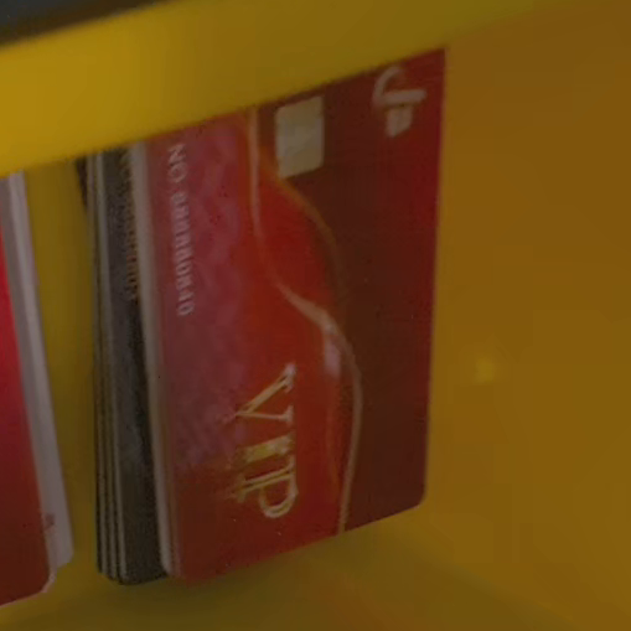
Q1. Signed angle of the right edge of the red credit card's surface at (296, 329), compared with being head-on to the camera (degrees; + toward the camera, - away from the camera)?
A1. -39

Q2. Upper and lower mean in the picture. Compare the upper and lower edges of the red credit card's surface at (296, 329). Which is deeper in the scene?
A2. lower

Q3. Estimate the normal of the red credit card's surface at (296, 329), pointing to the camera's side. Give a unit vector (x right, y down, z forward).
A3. x=0.63, y=0.19, z=-0.75

